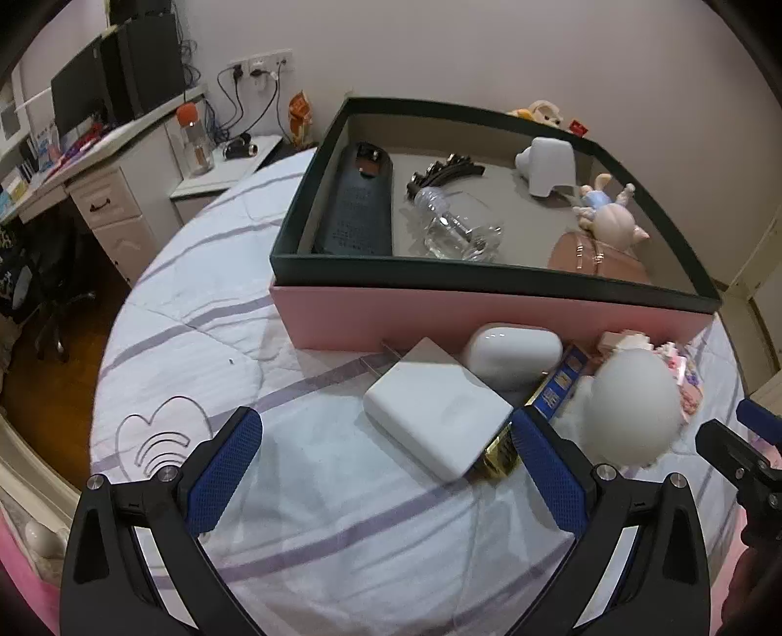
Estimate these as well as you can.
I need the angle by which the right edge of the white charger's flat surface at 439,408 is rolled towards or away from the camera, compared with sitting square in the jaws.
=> 1° away
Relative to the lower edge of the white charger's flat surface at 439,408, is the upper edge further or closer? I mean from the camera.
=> further
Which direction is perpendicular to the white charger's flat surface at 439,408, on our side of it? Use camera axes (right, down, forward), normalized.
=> x=0.06, y=-0.56, z=-0.82
